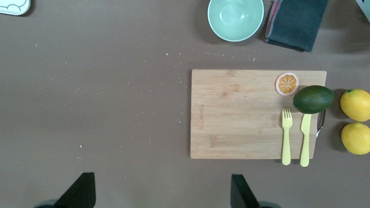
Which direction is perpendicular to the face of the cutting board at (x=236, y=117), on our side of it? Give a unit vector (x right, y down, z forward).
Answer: (0.01, 0.27, -0.96)
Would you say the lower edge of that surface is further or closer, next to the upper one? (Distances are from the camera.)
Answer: Further
